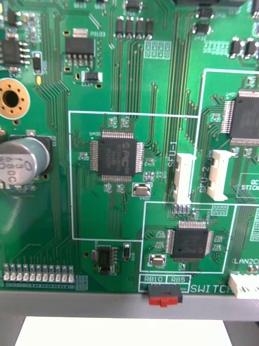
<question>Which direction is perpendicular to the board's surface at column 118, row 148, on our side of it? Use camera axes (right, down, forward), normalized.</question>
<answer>(0.03, 0.27, -0.96)</answer>
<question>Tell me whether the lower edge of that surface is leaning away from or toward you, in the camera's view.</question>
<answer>away</answer>
